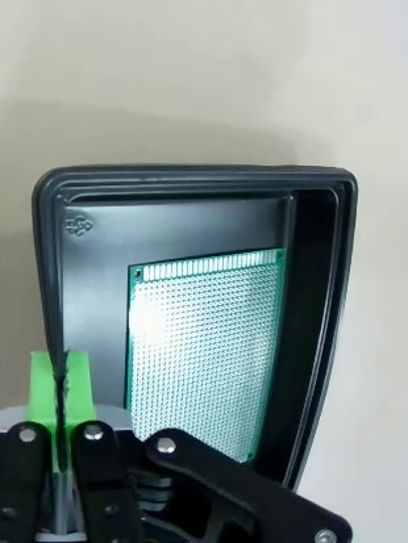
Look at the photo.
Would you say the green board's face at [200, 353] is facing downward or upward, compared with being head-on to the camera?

Down.

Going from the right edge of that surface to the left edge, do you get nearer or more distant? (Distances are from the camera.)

Nearer.

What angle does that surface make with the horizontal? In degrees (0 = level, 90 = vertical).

3°.

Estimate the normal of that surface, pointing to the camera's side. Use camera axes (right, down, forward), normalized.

x=0.42, y=0.27, z=-0.87

